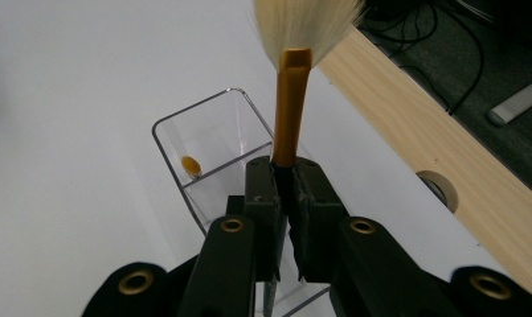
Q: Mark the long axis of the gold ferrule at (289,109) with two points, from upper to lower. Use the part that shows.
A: (296,48) and (283,167)
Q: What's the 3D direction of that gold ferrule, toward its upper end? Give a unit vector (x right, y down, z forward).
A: x=0.05, y=-0.82, z=-0.58
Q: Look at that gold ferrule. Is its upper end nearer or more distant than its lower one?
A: nearer
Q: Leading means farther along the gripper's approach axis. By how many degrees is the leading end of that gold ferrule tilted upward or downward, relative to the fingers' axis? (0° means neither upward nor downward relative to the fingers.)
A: downward by 73°
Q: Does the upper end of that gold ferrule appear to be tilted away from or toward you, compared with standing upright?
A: away from me
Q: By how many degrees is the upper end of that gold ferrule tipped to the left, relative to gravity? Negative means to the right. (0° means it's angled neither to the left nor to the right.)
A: 6
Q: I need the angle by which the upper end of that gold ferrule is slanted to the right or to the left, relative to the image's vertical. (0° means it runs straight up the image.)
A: to the right by 6°
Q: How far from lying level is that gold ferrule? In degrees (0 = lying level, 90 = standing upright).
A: 60°
